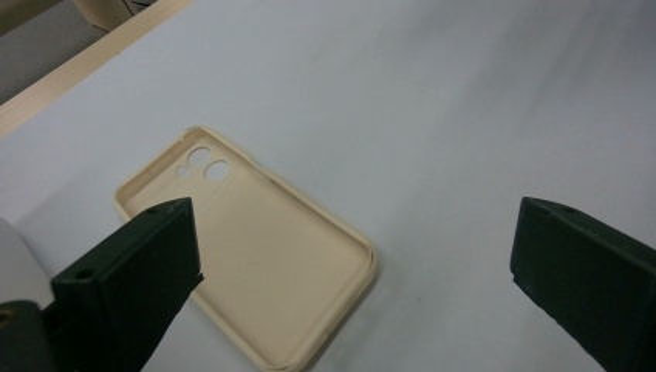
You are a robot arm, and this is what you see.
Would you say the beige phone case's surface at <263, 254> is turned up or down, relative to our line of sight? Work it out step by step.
Normal (right, down, forward): x=-0.13, y=-0.55, z=-0.82
Result: Up
